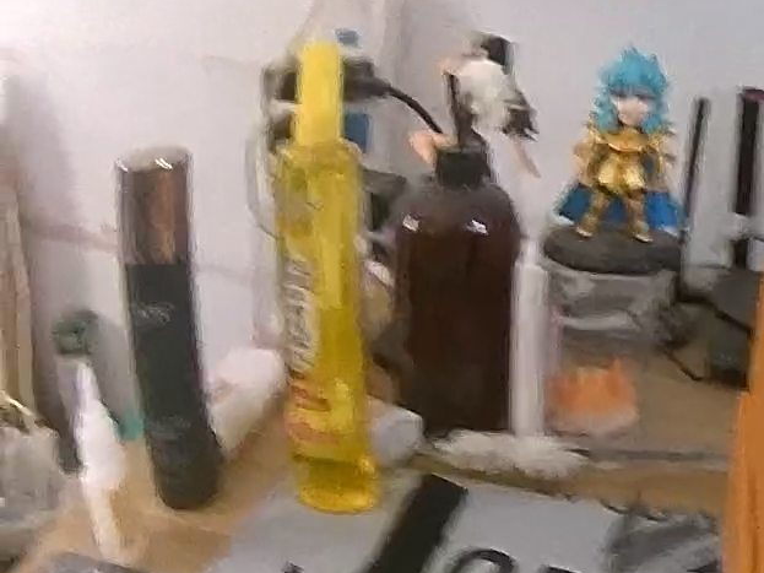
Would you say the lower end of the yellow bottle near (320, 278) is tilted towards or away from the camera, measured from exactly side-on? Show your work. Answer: Ends: lower (347, 515); upper (322, 40)
Axis, upper to lower (right, down, forward): [0.06, 0.95, 0.31]
Result: Away
